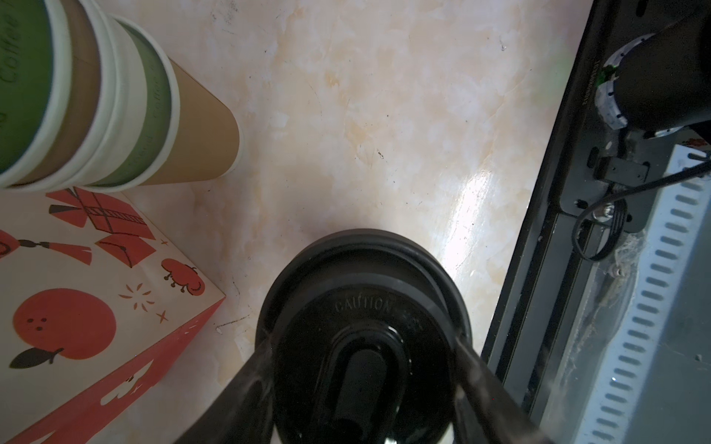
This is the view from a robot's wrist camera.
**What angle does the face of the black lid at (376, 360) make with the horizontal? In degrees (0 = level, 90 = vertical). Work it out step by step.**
Normal (right, down, forward): x=-0.02, y=0.01, z=-1.00
Up: x=-0.07, y=0.09, z=-0.99
Result: 6°.

